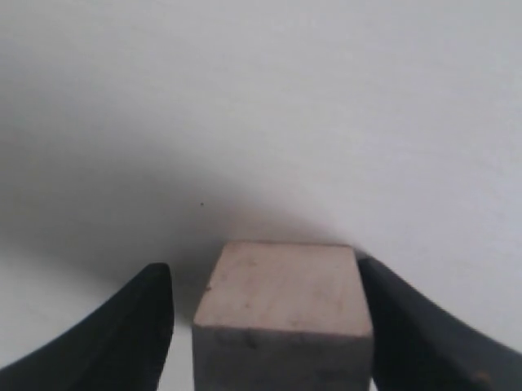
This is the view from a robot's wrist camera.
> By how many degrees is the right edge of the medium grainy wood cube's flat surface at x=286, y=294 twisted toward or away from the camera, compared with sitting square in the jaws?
toward the camera by 1°
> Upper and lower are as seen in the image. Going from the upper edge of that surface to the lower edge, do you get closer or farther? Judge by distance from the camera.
closer
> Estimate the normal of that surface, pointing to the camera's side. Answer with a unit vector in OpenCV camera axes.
[0.01, -0.94, -0.34]
